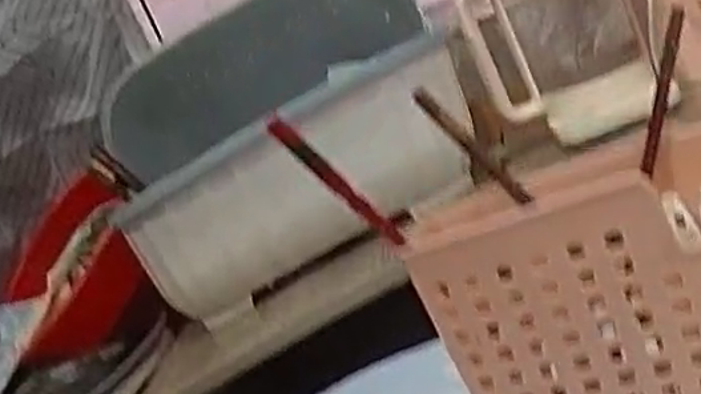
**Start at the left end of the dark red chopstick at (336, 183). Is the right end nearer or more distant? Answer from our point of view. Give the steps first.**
Ends: right (404, 246); left (269, 120)
Axis, left to right (right, down, forward): x=0.72, y=0.66, z=0.20
Result: more distant

